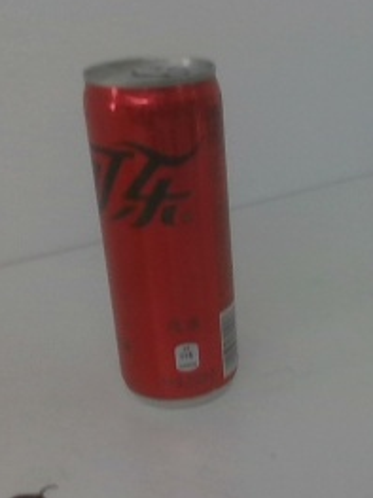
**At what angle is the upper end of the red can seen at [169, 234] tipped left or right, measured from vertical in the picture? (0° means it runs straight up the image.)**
left by 5°

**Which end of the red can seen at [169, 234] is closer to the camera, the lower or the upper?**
the upper end

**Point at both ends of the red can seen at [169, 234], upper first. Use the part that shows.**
[152, 58] and [184, 400]

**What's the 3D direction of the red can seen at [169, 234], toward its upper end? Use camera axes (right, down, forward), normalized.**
(-0.07, -0.92, -0.40)

